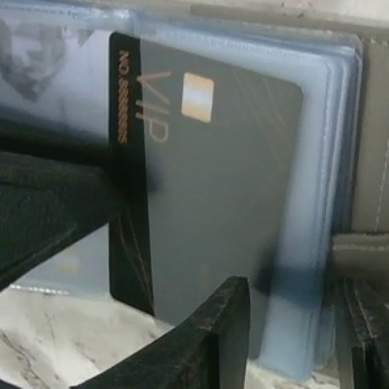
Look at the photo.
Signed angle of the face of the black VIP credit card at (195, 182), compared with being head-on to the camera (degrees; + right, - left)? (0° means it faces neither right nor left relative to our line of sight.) -35
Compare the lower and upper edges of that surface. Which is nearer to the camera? the upper edge
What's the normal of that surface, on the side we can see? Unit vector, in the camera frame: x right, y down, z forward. (-0.55, 0.33, -0.77)
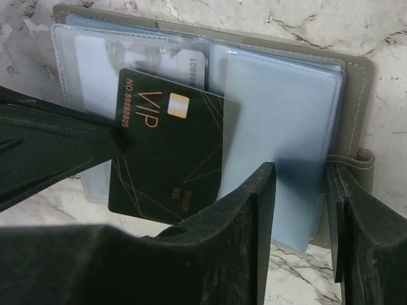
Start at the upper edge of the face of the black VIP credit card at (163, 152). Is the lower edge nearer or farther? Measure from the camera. farther
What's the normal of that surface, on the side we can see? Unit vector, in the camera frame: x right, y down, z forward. (-0.29, 0.47, -0.84)
